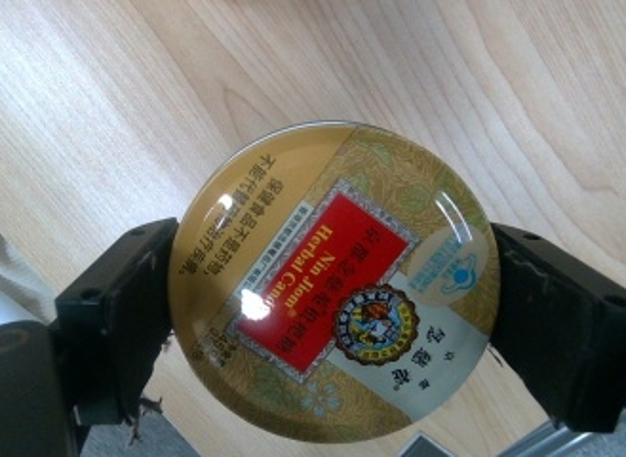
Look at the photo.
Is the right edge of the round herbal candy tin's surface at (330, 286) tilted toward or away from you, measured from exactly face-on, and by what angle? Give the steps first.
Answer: Normal (right, down, forward): (0.05, 0.14, -0.99)
Result: 5 degrees away from me.
